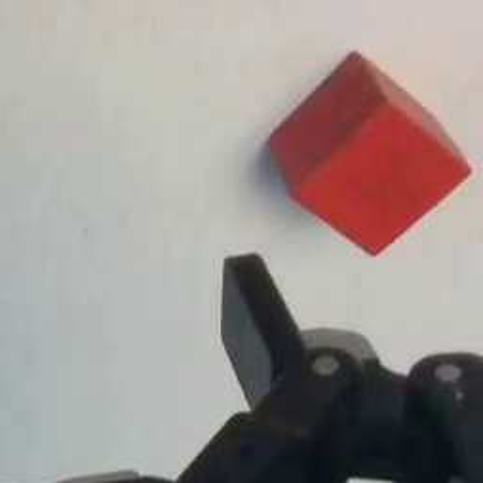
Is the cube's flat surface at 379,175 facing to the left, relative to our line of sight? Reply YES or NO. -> NO
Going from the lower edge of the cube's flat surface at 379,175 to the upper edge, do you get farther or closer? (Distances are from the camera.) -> Closer
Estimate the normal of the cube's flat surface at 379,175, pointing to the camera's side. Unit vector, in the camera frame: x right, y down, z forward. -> x=0.18, y=0.52, z=-0.84
